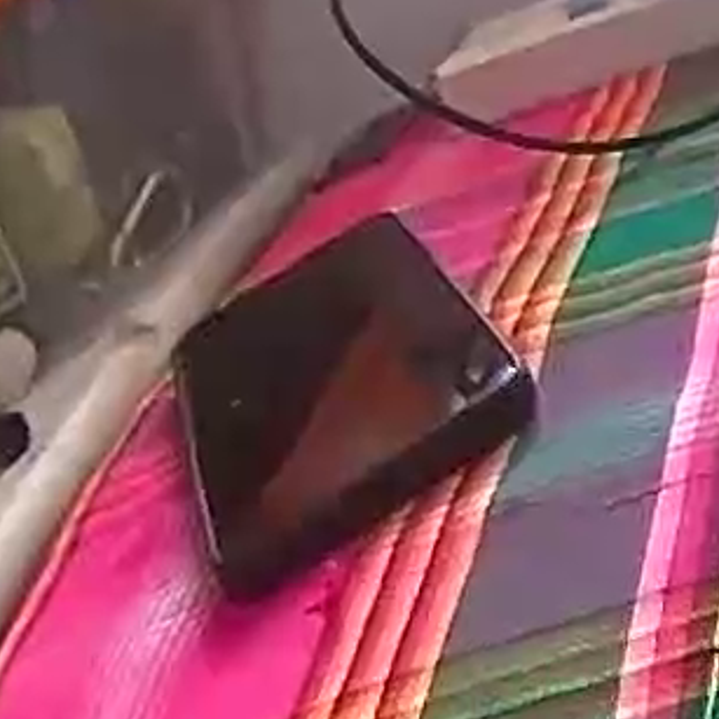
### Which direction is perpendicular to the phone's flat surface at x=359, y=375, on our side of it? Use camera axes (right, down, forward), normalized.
[-0.43, -0.83, -0.36]

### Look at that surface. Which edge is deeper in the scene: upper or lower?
The upper edge

